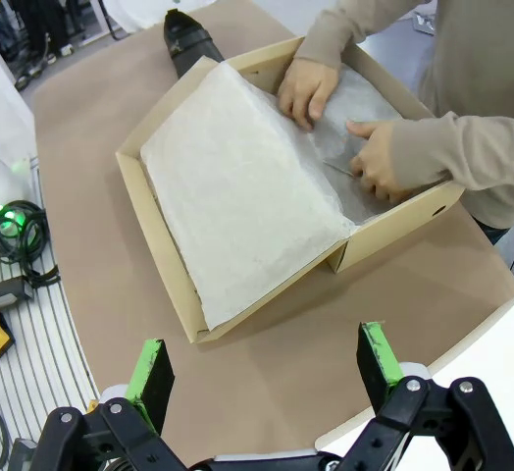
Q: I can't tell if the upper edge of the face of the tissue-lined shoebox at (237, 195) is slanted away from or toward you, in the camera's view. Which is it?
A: Away from me
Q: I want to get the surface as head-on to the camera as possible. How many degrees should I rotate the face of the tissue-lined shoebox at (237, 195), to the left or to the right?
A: Turn it 39 degrees to the right
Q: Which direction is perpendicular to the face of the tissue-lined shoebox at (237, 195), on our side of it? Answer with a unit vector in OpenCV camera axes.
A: x=-0.57, y=-0.09, z=-0.82
